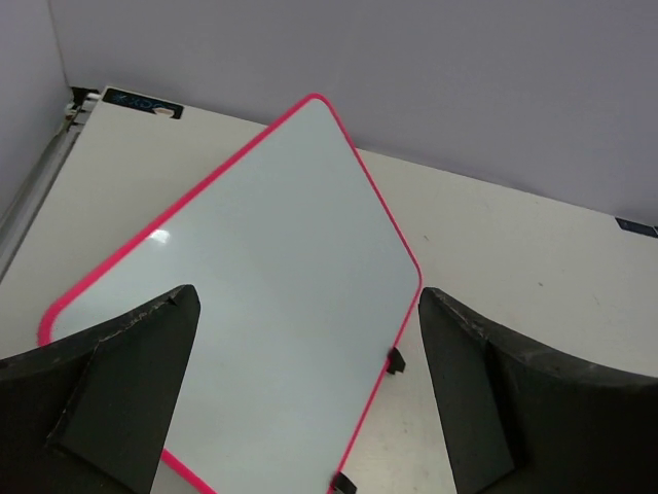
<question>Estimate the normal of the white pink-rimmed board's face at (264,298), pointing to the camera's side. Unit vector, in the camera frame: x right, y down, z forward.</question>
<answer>x=0.75, y=-0.11, z=-0.65</answer>
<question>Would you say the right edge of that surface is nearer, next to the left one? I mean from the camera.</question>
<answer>No.</answer>
